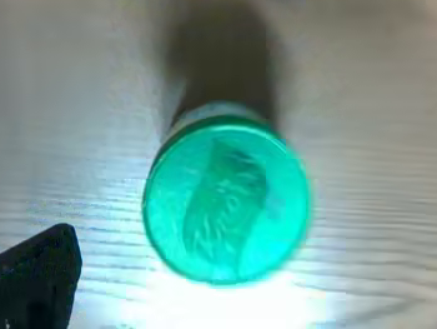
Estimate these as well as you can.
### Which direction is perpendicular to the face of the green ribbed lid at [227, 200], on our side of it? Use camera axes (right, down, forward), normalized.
x=0.02, y=0.24, z=-0.97

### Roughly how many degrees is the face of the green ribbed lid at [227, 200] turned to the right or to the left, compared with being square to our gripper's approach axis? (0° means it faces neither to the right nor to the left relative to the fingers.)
To the right by 8°.

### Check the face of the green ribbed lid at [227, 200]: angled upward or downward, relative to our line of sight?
Downward.

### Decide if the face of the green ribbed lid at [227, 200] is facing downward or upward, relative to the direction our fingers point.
Upward.

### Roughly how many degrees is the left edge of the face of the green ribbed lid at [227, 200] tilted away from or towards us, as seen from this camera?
Towards us by 2°.

